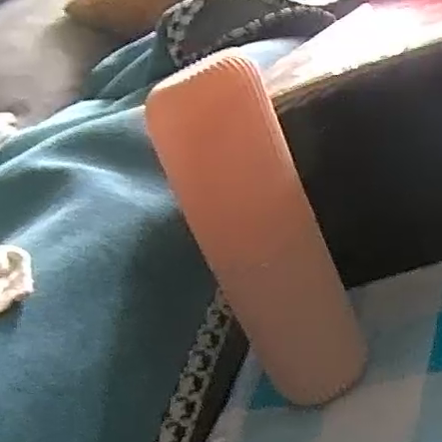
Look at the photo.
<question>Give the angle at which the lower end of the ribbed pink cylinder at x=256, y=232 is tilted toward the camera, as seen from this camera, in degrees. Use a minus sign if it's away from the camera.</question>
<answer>-20</answer>
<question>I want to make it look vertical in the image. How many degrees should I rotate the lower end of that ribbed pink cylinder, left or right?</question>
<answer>turn it left by 24 degrees</answer>
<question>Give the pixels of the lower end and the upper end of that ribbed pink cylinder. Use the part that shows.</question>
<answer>x=336, y=396 and x=189, y=67</answer>
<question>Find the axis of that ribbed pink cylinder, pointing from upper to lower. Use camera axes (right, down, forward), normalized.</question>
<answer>[0.44, 0.85, 0.29]</answer>
